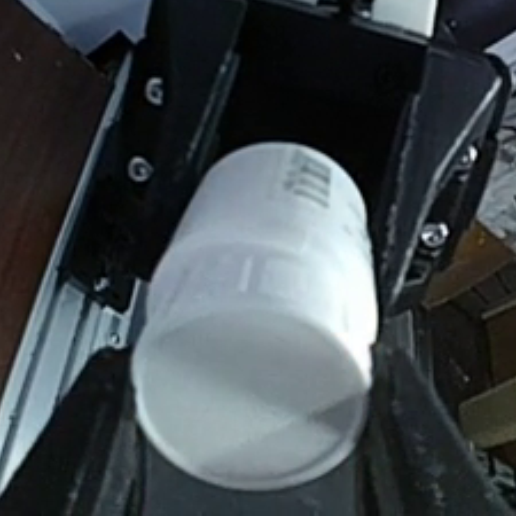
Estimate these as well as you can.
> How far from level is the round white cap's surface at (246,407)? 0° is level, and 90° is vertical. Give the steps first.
Normal (right, down, forward): (-0.08, 0.45, -0.89)
Up: (0.75, -0.39, -0.53)
Result: 76°
